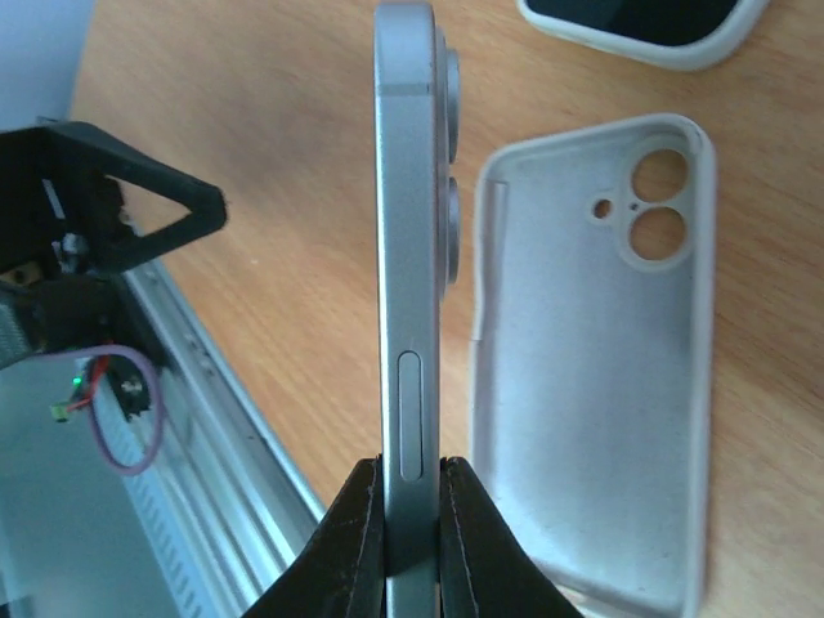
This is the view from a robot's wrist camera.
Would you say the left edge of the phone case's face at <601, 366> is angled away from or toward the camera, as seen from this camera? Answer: away from the camera
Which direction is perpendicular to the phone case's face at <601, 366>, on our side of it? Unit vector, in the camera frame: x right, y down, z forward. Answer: [-0.60, 0.00, -0.80]
